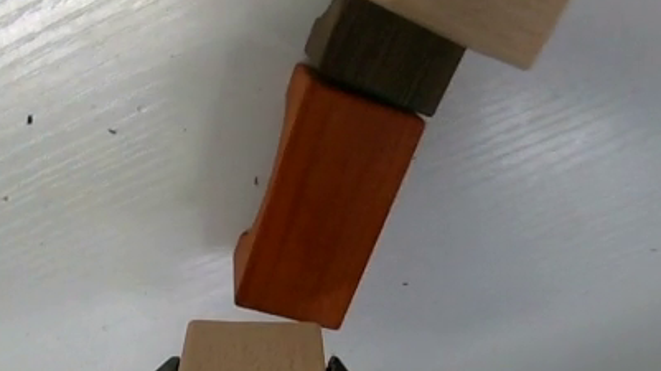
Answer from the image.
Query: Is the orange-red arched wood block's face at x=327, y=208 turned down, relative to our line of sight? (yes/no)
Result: Yes
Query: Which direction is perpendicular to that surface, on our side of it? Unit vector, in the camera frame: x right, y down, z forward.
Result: x=0.12, y=0.32, z=-0.94
